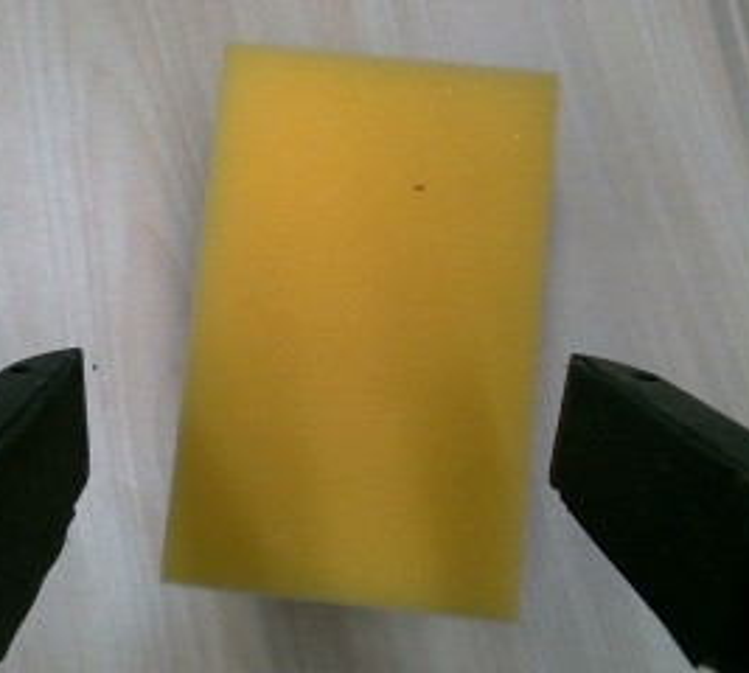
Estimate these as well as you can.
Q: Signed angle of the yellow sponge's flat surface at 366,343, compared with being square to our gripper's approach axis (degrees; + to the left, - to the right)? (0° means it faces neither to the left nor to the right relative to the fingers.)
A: 2
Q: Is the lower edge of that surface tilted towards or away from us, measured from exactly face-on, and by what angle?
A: 3° towards us
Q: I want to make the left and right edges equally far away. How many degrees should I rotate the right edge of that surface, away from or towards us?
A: turn it 8° towards us
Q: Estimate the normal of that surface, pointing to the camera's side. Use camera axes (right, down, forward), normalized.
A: x=0.15, y=-0.06, z=-0.99
